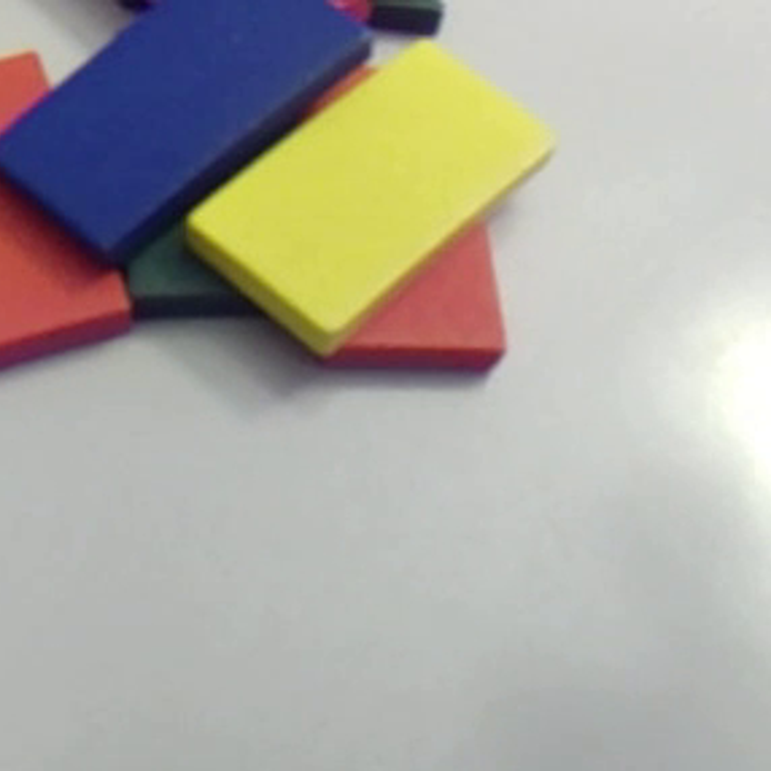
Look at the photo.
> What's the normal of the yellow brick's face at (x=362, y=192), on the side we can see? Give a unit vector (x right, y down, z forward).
(0.18, -0.40, -0.90)
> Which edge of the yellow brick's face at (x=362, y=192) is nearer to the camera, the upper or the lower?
Lower.
